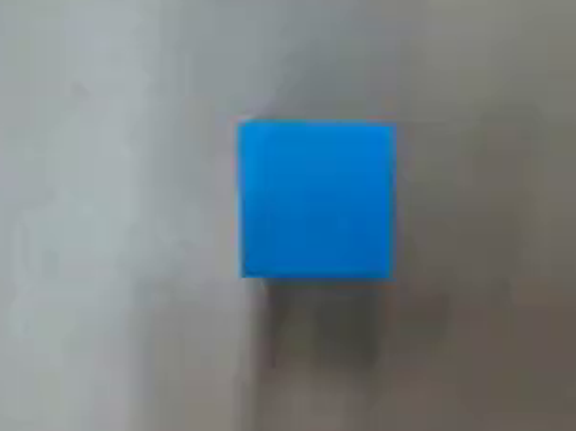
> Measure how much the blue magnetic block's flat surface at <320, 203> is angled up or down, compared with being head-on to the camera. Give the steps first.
Normal (right, down, forward): [-0.01, 0.04, -1.00]
Result: 1 degree down
